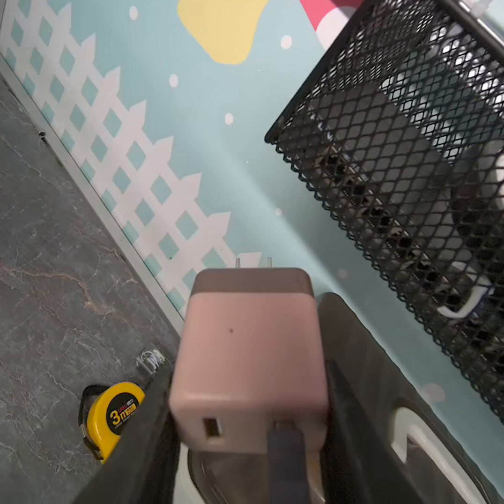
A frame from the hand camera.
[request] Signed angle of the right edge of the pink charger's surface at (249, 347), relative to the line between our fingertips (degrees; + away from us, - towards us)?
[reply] -5
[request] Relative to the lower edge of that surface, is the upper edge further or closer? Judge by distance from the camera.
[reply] further
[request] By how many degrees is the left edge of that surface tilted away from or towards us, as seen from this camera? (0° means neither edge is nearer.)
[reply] 4 degrees away
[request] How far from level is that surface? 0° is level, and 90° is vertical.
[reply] 42 degrees
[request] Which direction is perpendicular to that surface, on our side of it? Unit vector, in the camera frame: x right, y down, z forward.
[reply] x=-0.06, y=-0.70, z=-0.71
